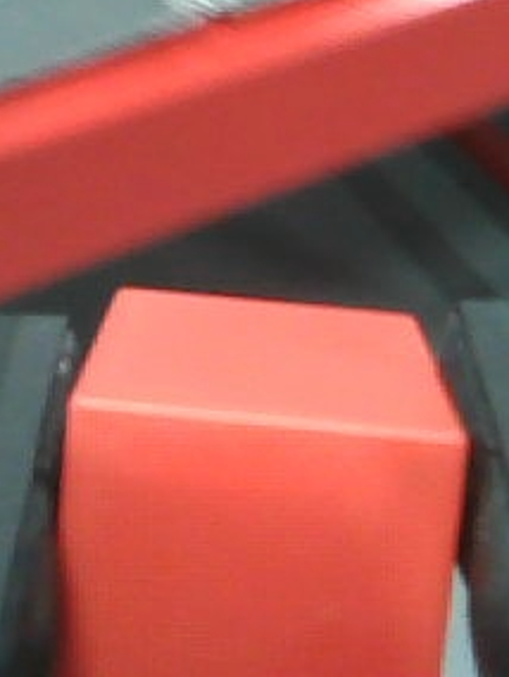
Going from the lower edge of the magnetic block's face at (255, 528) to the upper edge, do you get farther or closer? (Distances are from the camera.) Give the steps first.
Normal (right, down, forward): x=-0.02, y=0.27, z=-0.96
Result: closer

